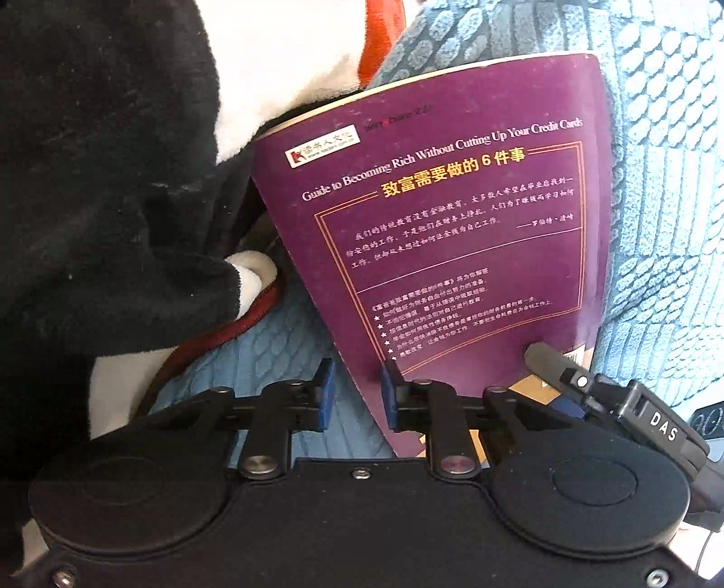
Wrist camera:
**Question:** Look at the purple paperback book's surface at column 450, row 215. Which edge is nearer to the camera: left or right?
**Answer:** left

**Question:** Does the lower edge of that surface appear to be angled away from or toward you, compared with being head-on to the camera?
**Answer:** away

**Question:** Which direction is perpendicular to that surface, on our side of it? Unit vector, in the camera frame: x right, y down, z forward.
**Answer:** (0.11, 0.51, -0.85)

